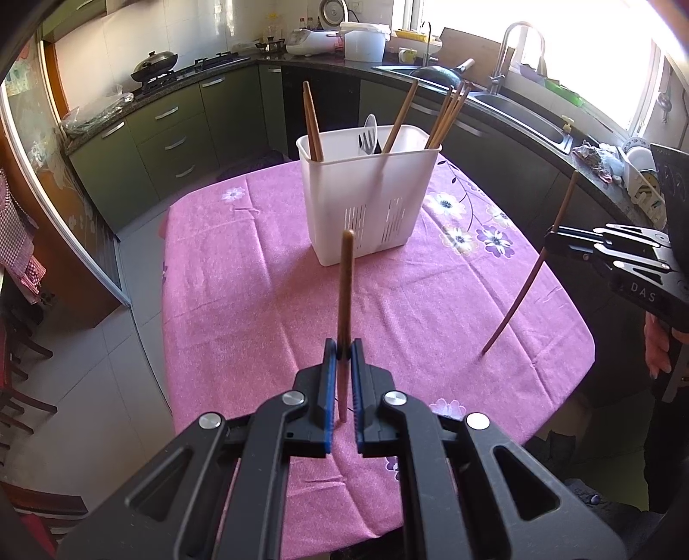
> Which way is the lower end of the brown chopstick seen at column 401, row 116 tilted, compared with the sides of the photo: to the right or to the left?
left
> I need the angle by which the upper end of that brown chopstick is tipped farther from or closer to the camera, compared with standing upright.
3 degrees farther
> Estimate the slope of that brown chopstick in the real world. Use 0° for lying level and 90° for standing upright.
77 degrees
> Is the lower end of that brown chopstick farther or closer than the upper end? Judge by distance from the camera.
farther
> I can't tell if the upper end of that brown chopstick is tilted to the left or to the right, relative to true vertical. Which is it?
right
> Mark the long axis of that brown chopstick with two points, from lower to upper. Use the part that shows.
column 385, row 153 and column 417, row 80
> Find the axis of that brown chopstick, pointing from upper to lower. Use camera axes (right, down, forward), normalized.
(-0.27, 0.54, 0.80)
